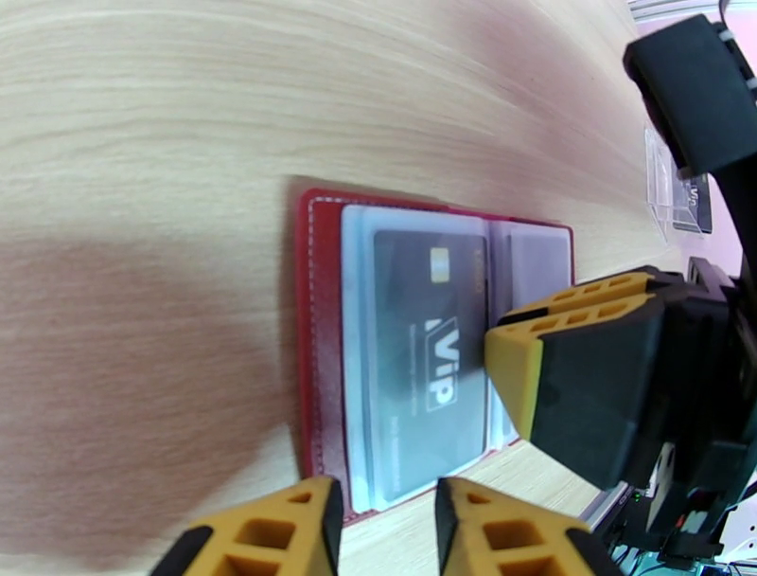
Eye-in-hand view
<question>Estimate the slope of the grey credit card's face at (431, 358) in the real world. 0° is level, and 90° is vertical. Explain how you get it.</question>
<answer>Normal (right, down, forward): (0.59, 0.02, -0.80)
Up: (0.59, 0.01, -0.81)
Result: 1 degree</answer>
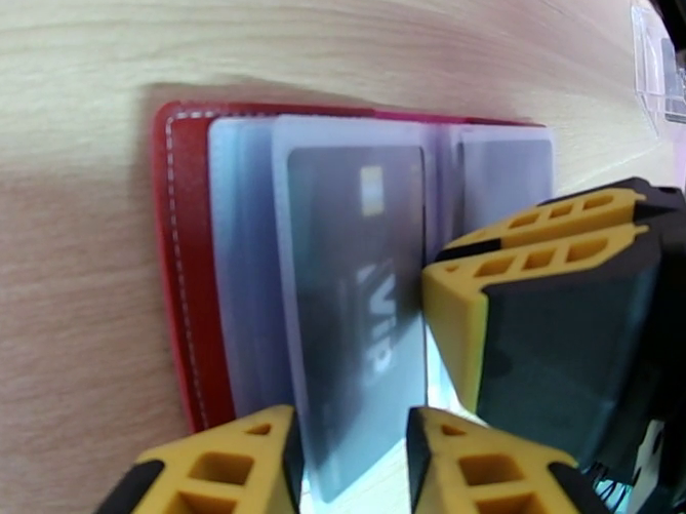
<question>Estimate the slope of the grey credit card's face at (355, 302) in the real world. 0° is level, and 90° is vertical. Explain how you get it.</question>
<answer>Normal (right, down, forward): (0.68, 0.12, -0.72)
Up: (0.60, 0.14, -0.79)
Result: 6 degrees</answer>
